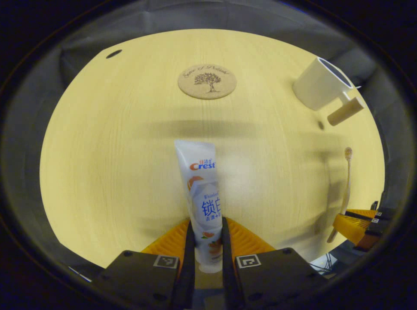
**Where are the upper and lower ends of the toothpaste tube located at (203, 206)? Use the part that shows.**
(195, 137) and (214, 273)

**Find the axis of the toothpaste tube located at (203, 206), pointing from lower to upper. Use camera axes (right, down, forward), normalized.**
x=-0.11, y=-0.99, z=0.05

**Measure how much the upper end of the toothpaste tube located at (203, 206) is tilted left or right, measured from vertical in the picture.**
Left by 8°.

